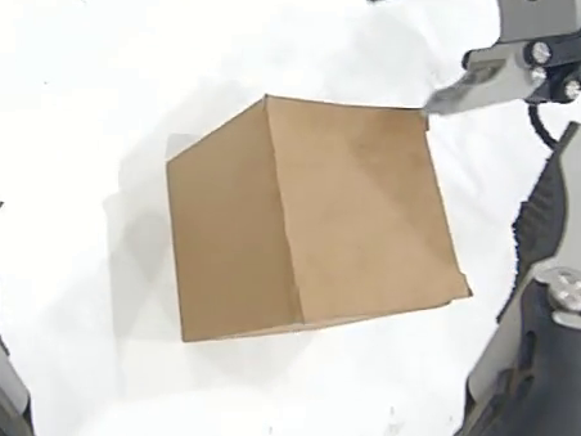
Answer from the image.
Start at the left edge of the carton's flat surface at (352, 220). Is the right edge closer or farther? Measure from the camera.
farther
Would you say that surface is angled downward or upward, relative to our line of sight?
up
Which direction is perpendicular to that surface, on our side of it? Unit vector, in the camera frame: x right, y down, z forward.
x=0.55, y=-0.25, z=-0.80
